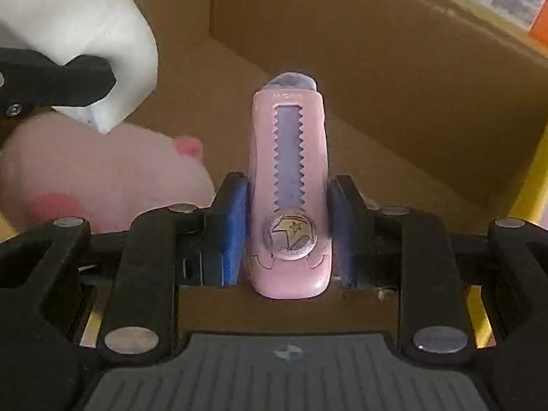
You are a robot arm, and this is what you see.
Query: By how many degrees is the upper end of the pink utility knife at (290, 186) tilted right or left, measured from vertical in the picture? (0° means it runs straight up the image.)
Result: 1 degree right
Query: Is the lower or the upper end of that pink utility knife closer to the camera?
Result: lower
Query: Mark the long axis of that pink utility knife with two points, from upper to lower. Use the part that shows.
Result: (292, 72) and (287, 300)
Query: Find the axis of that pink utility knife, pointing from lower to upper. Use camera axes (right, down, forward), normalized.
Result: x=0.03, y=-0.93, z=0.36
